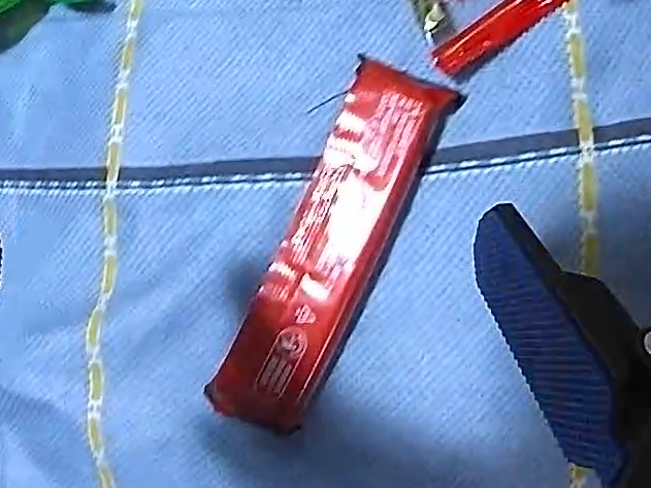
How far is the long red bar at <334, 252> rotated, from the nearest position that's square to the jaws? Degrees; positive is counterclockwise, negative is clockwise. -28
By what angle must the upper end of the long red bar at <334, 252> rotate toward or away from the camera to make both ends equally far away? Turn it away from the camera by 7°
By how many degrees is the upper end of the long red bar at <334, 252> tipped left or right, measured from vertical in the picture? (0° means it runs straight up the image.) Right by 27°
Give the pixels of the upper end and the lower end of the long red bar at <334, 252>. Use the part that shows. <420, 73> and <238, 423>
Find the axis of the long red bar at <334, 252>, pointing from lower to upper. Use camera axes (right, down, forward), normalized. (0.44, -0.89, -0.10)
